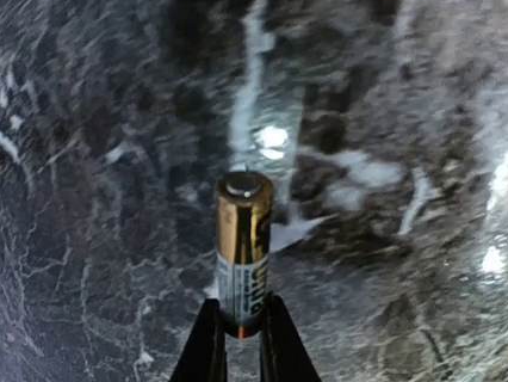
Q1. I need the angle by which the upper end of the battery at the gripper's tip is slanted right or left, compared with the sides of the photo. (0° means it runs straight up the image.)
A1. 1° right

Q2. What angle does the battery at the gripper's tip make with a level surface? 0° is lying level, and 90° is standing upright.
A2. 6°

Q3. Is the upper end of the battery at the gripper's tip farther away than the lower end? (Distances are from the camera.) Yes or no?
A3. No

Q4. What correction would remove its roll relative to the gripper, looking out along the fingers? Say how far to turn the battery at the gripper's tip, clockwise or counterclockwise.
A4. Turn it 2° counterclockwise

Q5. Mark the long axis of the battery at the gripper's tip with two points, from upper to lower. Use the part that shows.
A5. column 246, row 171 and column 242, row 338

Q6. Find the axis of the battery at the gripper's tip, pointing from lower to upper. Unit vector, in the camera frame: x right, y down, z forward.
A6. (0.03, -0.83, -0.56)

